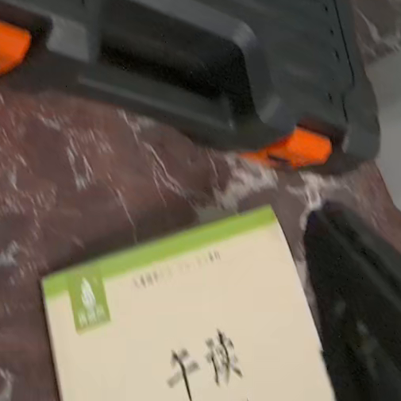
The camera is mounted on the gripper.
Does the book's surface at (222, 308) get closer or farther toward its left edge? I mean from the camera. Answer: Closer.
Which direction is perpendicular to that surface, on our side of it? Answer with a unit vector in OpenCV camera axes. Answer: x=0.56, y=0.02, z=-0.83
